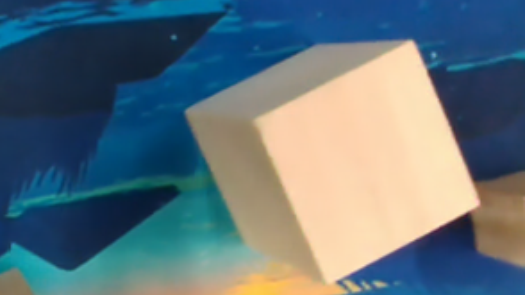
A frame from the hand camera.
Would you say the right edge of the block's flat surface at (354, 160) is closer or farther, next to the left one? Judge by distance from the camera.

farther

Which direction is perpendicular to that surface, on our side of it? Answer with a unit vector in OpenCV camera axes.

(0.42, 0.09, -0.90)

